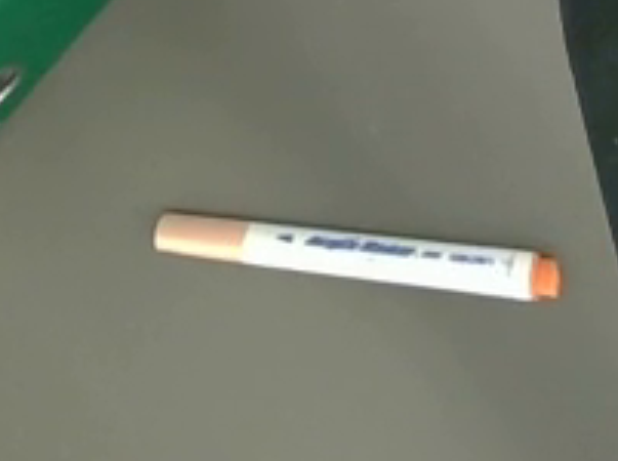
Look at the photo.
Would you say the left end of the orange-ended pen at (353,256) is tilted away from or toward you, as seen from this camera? Away from me.
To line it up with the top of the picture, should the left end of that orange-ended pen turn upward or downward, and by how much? Turn it 7° downward.
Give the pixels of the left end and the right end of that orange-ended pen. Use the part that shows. (154,231) and (561,281)
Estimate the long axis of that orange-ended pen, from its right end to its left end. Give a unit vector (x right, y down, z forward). (-0.94, -0.09, 0.32)
